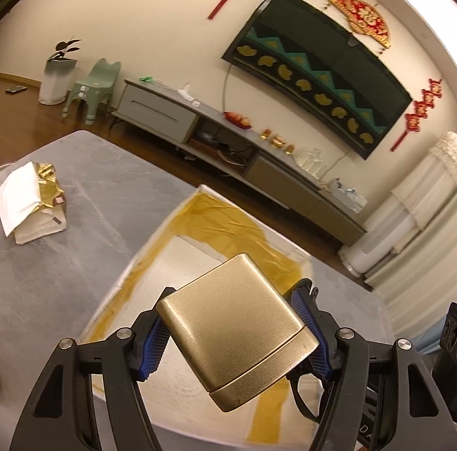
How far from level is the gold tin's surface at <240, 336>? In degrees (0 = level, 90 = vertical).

33°.

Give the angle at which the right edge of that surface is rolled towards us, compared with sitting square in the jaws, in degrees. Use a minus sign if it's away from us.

1

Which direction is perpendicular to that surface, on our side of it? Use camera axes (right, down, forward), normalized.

[-0.02, -0.61, -0.80]

